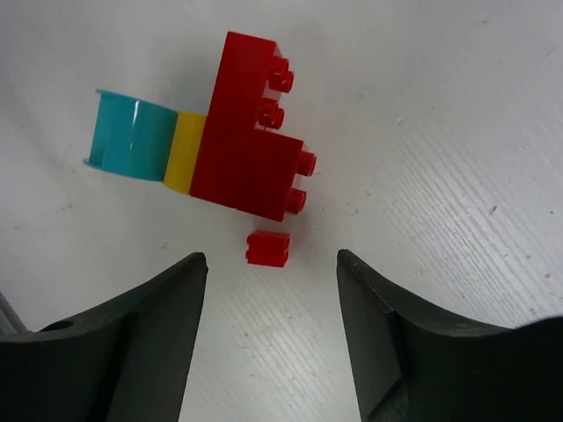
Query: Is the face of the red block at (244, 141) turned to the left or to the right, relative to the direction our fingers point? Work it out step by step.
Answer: Normal (right, down, forward): [-0.15, 0.10, -0.98]
Fingers: [0.00, -0.76, 0.65]
Result: Left
